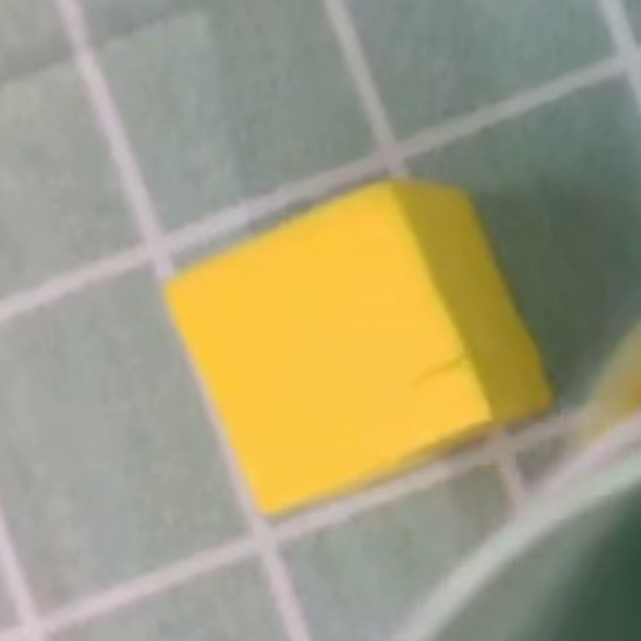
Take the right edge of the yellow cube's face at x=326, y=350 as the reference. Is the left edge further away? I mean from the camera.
Yes.
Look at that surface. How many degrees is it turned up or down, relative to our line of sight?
Down by 2 deg.
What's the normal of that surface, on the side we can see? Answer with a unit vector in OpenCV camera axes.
(-0.35, 0.01, -0.94)
